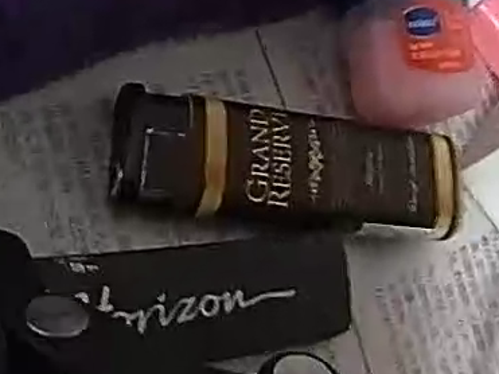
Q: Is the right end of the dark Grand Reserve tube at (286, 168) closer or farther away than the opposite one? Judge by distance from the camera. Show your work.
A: Ends: right (465, 179); left (105, 151)
Axis, left to right (right, down, forward): x=0.89, y=0.09, z=0.44
Result: Farther away.
